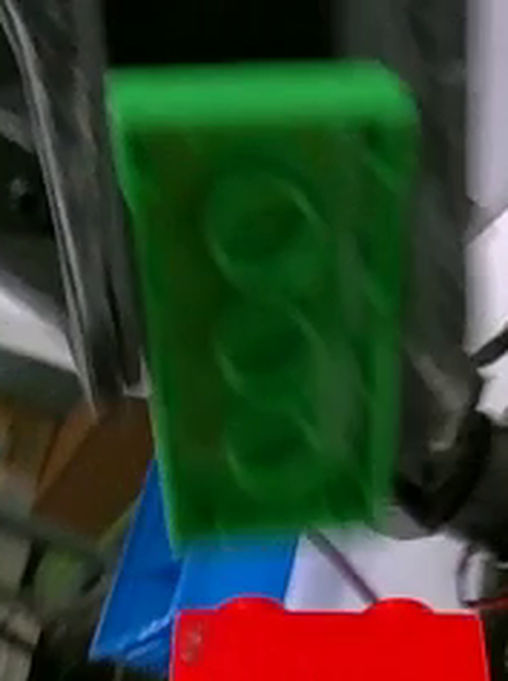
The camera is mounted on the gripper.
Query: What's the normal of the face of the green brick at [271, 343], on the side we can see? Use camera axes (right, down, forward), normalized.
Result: [0.06, 0.53, -0.85]
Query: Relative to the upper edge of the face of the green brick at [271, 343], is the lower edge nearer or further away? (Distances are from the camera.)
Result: Further away
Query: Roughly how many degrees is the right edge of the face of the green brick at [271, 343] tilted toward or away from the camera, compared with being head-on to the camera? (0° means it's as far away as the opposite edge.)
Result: 5 degrees away from the camera
